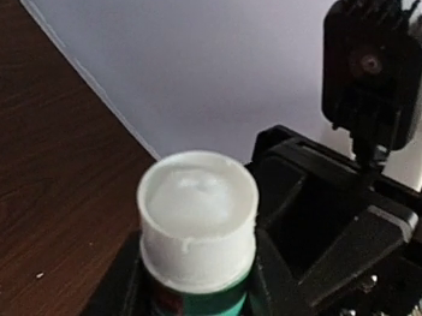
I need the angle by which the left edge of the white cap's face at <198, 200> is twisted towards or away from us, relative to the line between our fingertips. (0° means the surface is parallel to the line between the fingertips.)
Away by 2°.

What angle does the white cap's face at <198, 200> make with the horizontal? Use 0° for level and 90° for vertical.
43°.

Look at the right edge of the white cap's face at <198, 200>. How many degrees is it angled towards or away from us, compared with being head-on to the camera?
Towards by 2°.

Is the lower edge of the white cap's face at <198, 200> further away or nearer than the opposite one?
Nearer.

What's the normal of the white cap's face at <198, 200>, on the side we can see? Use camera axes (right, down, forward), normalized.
[-0.02, -0.60, -0.80]

